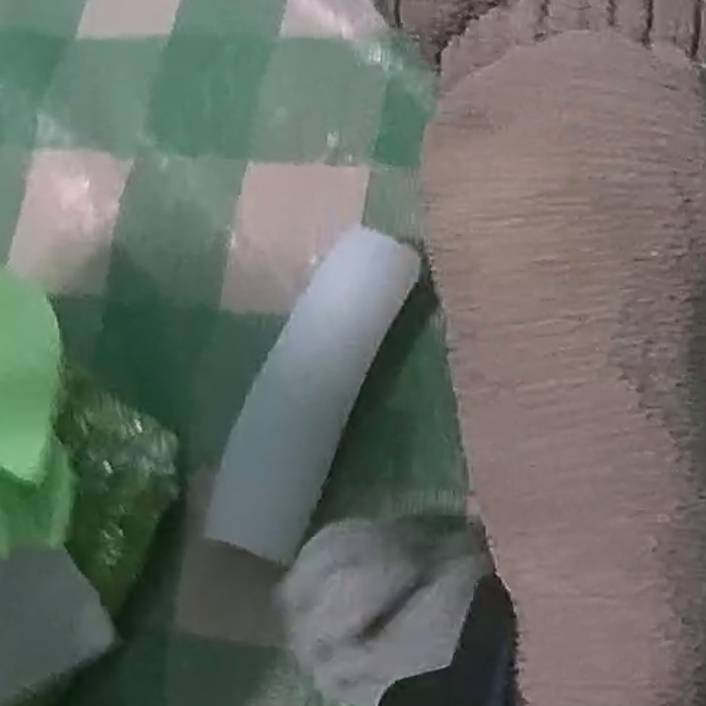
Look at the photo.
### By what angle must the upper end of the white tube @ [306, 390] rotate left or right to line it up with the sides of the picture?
Turn it left by 25 deg.

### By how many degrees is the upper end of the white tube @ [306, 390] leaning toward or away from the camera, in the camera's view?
Away from the camera by 2 deg.

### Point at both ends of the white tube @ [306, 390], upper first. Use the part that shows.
[382, 232] and [237, 551]

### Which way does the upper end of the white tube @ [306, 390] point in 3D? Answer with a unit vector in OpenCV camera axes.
[0.43, -0.90, 0.10]

